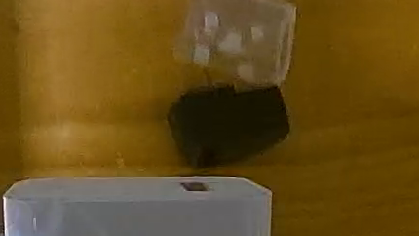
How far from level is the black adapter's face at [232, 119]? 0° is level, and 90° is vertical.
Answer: 2 degrees
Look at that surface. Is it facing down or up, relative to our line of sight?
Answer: up
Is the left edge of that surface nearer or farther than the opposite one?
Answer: nearer
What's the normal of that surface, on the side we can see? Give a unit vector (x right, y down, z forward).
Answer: (0.28, -0.39, -0.88)
